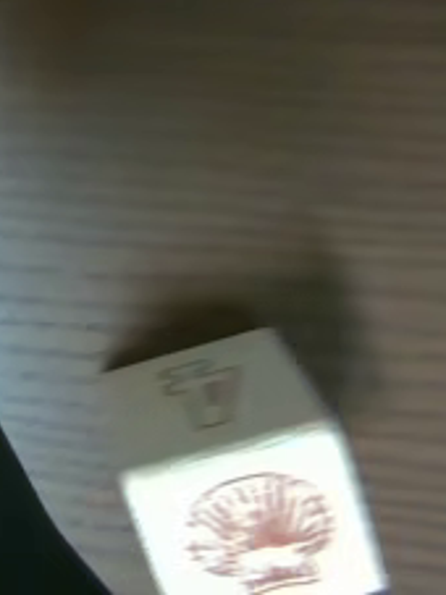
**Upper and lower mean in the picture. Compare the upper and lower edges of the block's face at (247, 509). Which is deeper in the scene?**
Lower.

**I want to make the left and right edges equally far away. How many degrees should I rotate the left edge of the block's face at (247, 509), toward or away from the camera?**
Turn it away from the camera by 15°.

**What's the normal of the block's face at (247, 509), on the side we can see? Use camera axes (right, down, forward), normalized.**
x=0.21, y=0.47, z=-0.86

